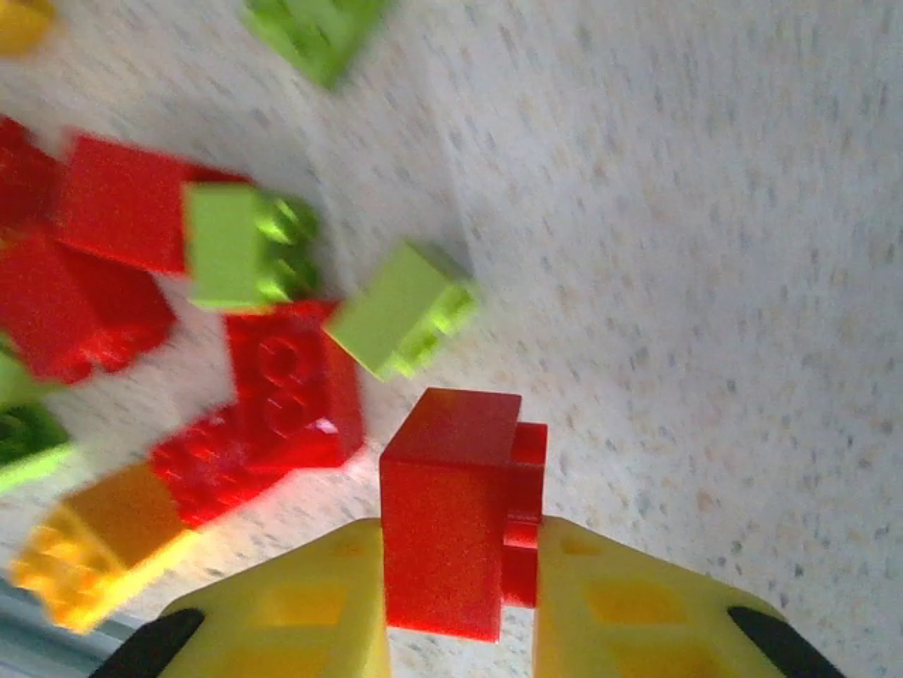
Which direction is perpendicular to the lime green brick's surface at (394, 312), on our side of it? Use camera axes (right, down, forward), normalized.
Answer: x=-0.20, y=0.12, z=-0.97
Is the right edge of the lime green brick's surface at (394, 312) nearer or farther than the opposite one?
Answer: Nearer
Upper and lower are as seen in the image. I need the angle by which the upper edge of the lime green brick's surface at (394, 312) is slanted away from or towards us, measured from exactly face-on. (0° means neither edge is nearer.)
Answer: Towards by 4 degrees
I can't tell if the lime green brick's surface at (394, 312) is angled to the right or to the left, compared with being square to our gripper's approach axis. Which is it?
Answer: Left
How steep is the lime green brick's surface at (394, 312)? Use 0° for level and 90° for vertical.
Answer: 1 degree
